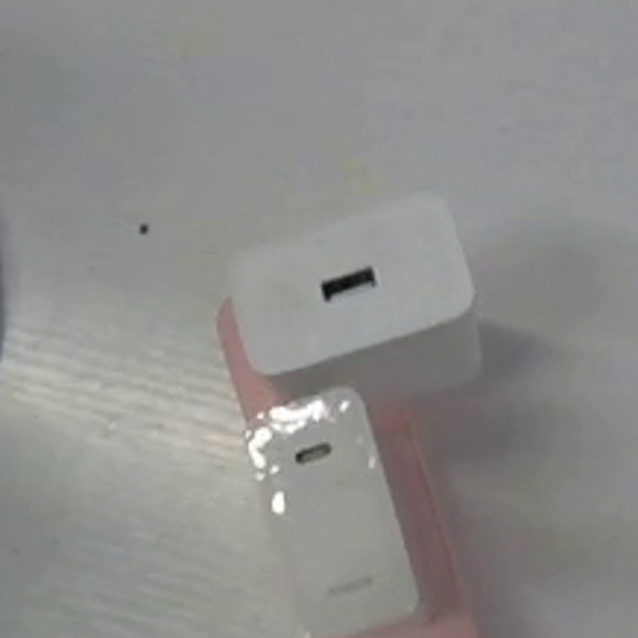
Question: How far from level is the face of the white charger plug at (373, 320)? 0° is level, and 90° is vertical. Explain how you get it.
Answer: Normal (right, down, forward): x=-0.18, y=-0.31, z=-0.94
Up: x=-0.17, y=-0.28, z=-0.95
Result: 2°

